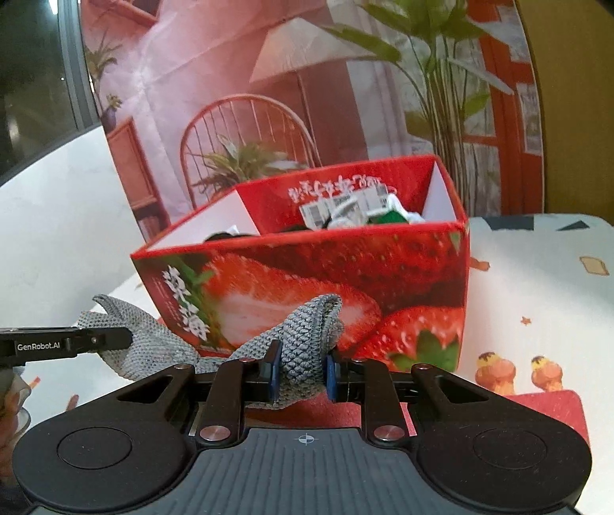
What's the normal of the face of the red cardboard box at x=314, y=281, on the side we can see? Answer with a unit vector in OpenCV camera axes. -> x=-0.33, y=0.49, z=-0.81
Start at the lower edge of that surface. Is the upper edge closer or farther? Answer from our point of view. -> Closer
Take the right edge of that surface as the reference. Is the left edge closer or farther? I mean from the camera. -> Farther
